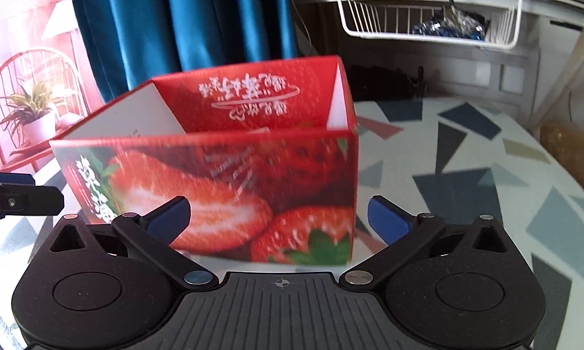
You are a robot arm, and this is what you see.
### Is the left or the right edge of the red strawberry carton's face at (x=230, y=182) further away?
Left

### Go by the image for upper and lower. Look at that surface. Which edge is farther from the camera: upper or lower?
Lower

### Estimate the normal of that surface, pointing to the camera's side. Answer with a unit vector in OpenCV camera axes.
(-0.13, 0.57, -0.81)

